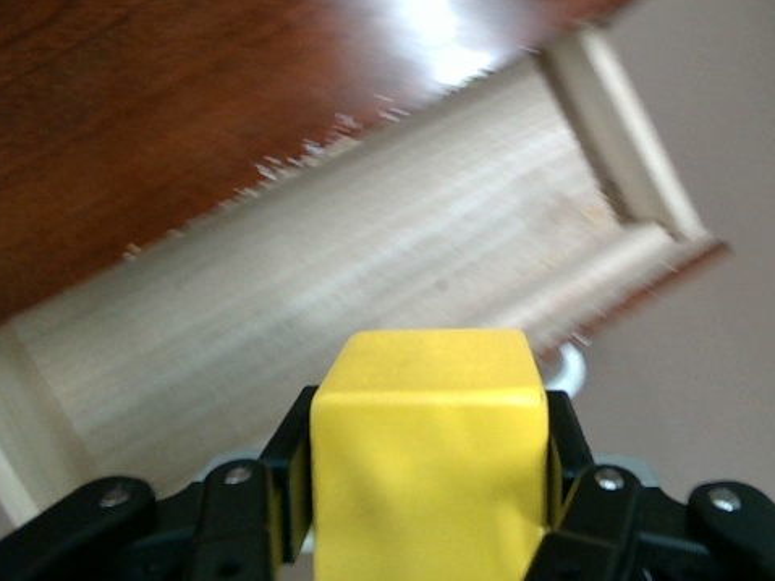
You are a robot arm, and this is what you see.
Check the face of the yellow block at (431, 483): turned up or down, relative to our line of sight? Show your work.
Normal (right, down, forward): x=-0.11, y=0.17, z=-0.98
Result: Down.
